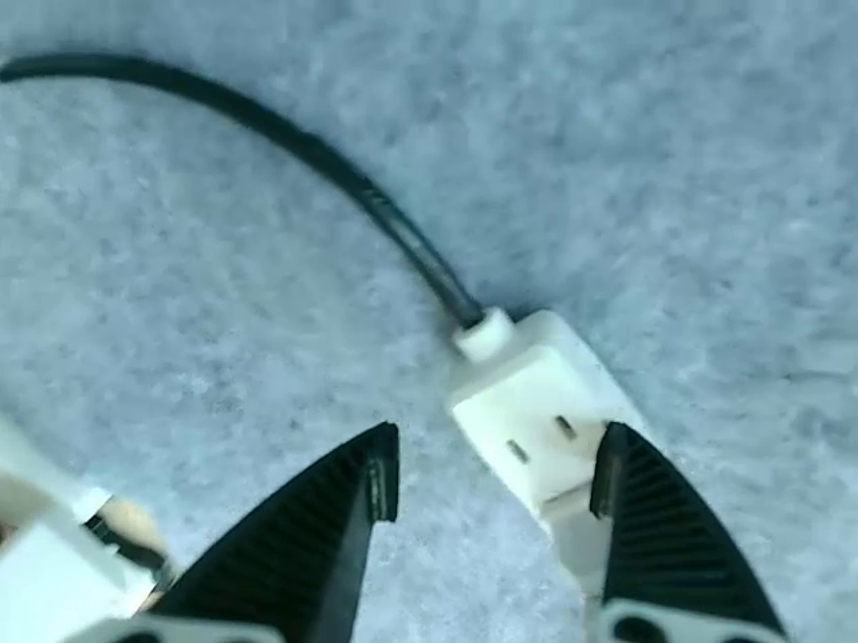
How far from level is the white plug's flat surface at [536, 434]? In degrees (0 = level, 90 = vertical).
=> 3°
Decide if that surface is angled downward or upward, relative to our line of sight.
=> downward
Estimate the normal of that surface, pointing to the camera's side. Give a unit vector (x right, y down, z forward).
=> [-0.23, 0.49, -0.84]
